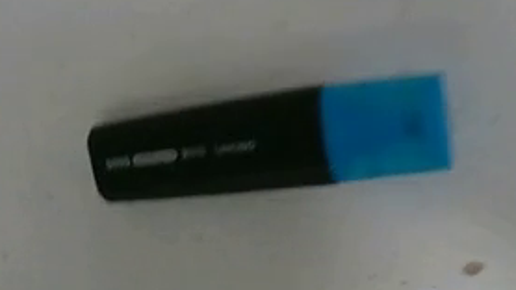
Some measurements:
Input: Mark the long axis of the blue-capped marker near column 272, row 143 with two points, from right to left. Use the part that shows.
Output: column 447, row 117 and column 92, row 169
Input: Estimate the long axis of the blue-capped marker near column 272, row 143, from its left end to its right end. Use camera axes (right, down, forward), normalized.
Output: (0.92, -0.14, -0.36)
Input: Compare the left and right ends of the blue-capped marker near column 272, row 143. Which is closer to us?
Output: the right end
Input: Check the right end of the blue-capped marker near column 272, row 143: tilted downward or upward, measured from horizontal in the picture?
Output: upward
